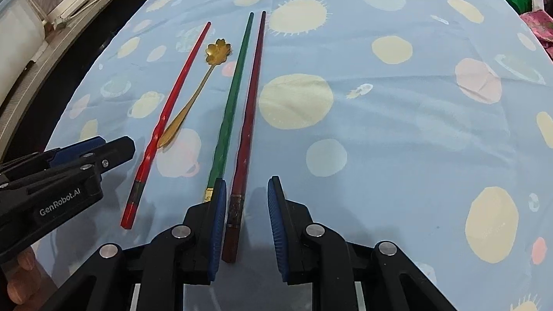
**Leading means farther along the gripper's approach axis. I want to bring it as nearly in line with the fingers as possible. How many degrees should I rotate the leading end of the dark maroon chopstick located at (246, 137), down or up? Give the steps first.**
Ends: upper (264, 11); lower (228, 263)
Axis, lower to upper (right, down, forward): (0.06, -0.90, 0.44)
Fingers: (-0.12, -0.37, 0.92)
Result: turn it 43 deg down

